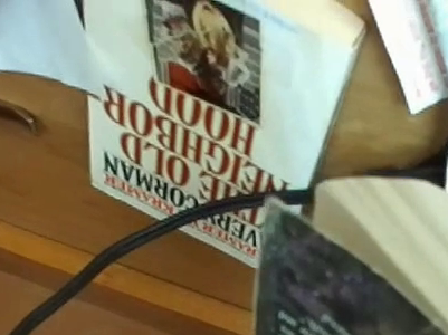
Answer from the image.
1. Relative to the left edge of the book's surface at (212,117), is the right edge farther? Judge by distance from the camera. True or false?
False.
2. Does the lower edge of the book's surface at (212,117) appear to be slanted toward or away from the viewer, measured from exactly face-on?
Away.
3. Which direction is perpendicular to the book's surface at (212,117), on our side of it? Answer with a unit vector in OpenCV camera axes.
(-0.45, 0.68, -0.58)
